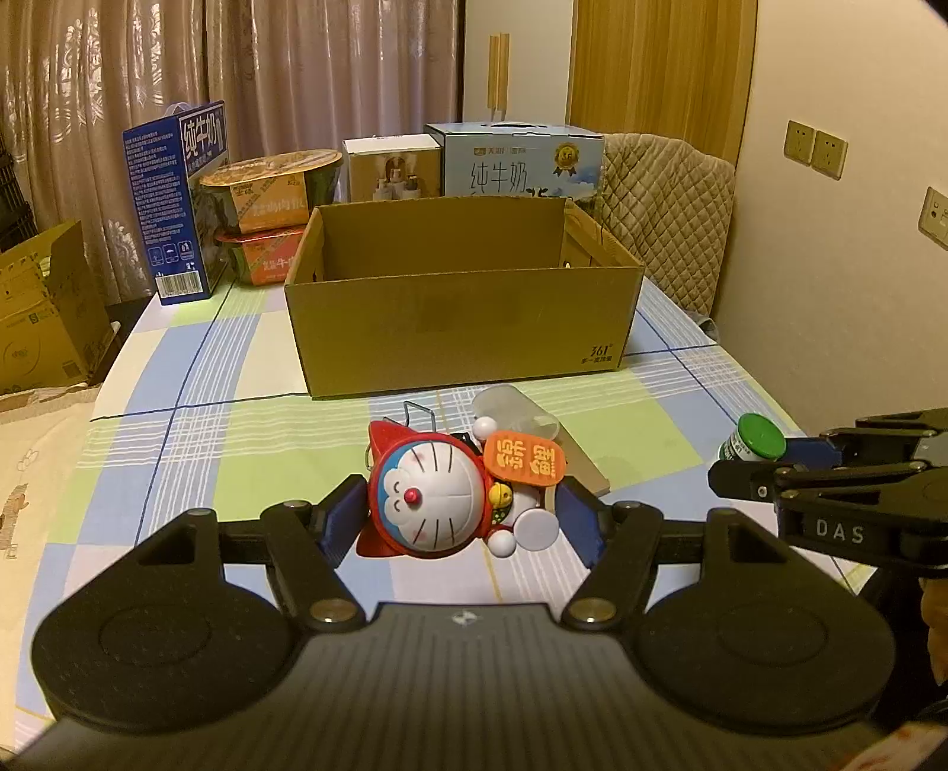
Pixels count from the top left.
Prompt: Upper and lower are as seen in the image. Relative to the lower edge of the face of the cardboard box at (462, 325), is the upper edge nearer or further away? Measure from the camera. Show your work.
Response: Normal (right, down, forward): x=0.19, y=0.67, z=-0.72
Result: Nearer.

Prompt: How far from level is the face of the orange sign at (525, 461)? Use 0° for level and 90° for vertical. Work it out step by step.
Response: Normal (right, down, forward): x=0.23, y=-0.52, z=-0.82
Up: x=0.04, y=-0.76, z=-0.65
Result: 20 degrees.

